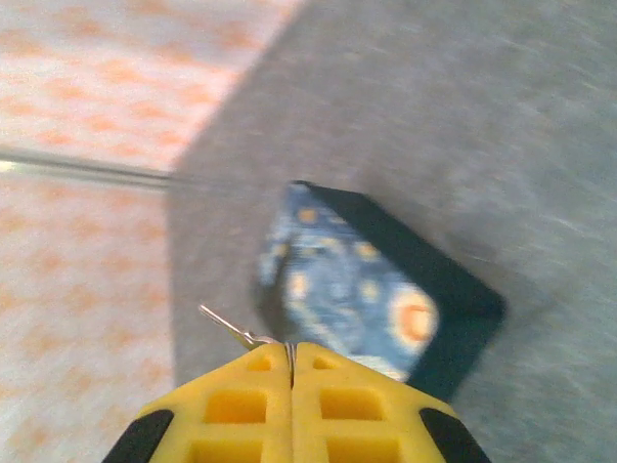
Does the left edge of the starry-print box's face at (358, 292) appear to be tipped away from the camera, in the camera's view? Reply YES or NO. YES
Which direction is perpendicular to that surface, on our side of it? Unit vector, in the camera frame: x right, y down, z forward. [-0.80, -0.05, -0.60]
